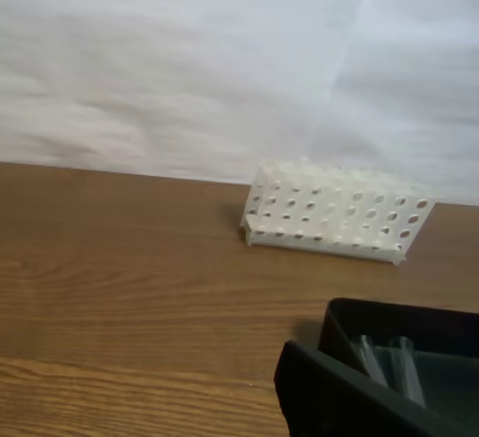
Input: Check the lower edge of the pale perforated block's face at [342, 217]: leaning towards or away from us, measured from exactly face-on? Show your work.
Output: Normal (right, down, forward): (0.18, 0.45, -0.87)
Result: away from us
